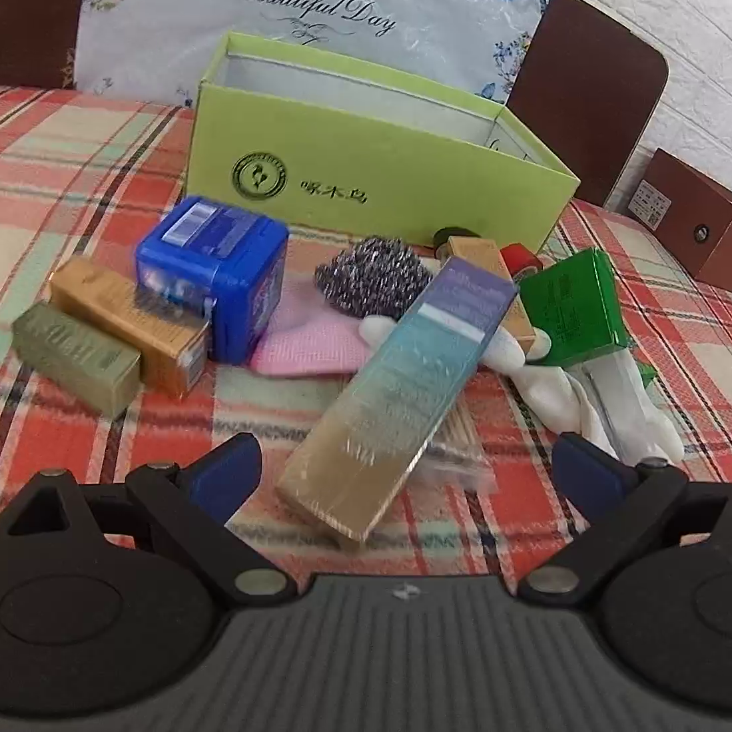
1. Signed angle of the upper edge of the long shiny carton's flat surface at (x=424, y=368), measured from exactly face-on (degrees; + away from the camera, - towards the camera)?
33
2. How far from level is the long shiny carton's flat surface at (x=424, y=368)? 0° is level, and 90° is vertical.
15 degrees
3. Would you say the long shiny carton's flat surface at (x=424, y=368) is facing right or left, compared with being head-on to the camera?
right
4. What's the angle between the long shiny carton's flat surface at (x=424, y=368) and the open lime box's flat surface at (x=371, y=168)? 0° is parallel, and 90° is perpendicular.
82 degrees
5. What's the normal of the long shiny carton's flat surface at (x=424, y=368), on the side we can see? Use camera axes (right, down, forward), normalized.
[0.11, -0.54, -0.84]
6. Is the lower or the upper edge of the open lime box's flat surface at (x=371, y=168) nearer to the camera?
upper
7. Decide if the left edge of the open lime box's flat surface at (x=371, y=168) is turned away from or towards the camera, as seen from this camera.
towards
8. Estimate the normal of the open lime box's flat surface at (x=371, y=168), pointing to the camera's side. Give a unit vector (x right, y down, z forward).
[0.17, 0.76, -0.63]
